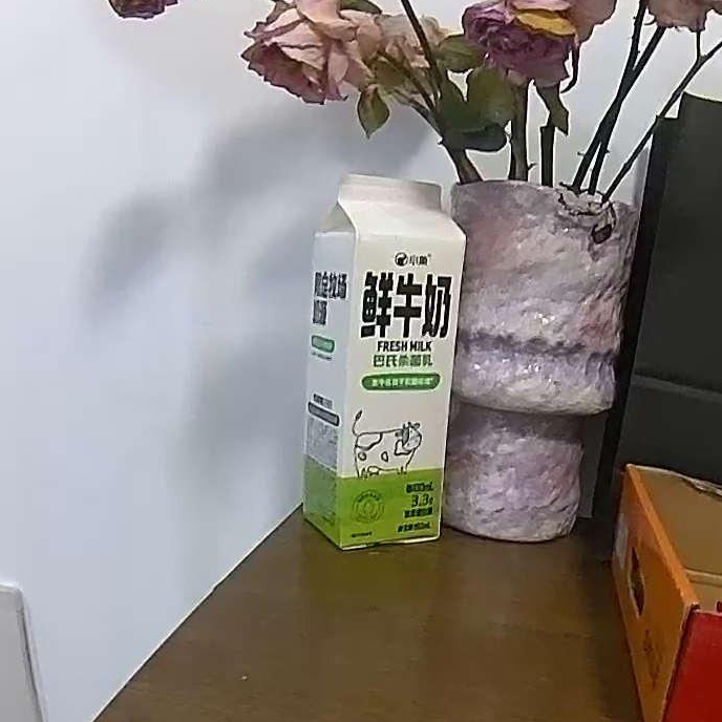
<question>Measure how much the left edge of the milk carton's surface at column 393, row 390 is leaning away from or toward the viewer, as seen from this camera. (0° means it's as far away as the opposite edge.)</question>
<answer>toward by 25°</answer>
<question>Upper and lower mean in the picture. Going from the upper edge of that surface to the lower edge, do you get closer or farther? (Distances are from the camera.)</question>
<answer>farther</answer>
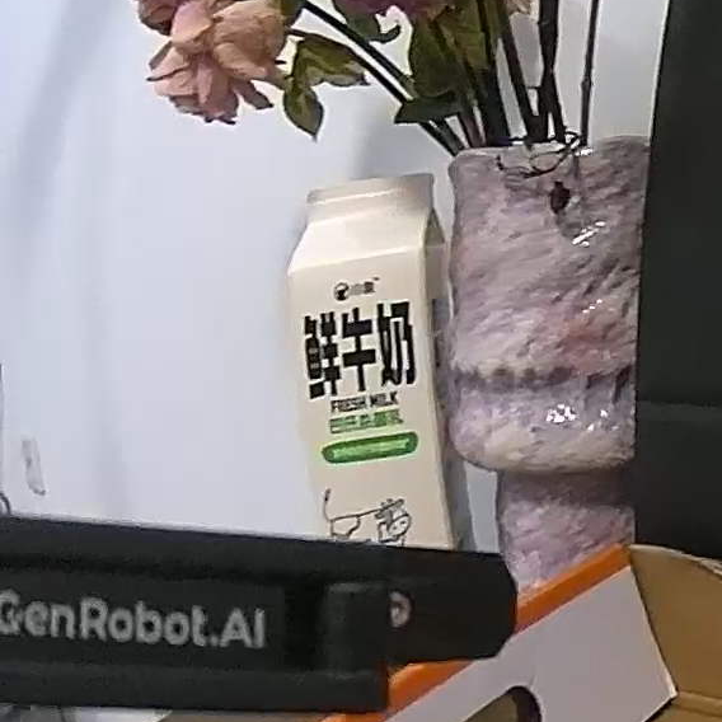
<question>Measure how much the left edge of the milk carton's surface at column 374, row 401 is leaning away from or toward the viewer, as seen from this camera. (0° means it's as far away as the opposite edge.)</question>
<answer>away by 14°</answer>
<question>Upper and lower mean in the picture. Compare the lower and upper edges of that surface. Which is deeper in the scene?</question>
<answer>lower</answer>
